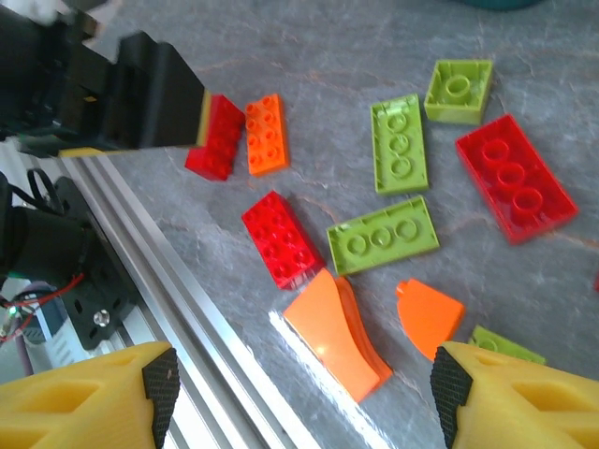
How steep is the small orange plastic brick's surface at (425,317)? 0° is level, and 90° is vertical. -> 0 degrees
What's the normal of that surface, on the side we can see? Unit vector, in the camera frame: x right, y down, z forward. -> [-0.44, -0.25, -0.86]
